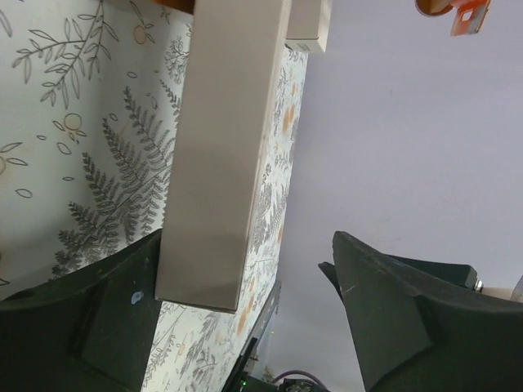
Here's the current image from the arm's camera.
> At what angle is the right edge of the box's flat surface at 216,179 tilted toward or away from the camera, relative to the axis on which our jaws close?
1° toward
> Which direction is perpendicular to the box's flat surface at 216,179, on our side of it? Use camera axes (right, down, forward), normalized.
[-0.01, 0.06, -1.00]
